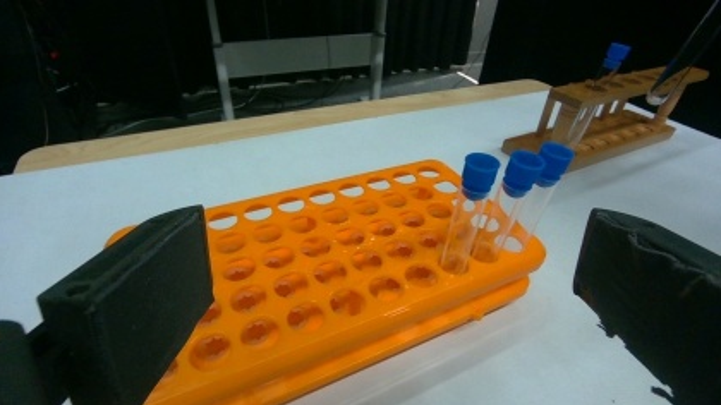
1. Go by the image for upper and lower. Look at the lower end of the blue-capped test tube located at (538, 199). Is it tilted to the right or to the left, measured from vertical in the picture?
left
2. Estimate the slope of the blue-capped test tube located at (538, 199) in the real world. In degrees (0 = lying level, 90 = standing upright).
87 degrees
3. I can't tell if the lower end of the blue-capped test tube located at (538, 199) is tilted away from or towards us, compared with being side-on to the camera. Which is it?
away
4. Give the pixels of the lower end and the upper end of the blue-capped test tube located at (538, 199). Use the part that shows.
(512, 250) and (564, 145)
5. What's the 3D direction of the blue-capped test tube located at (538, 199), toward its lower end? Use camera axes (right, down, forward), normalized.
(-0.08, 0.77, 0.63)
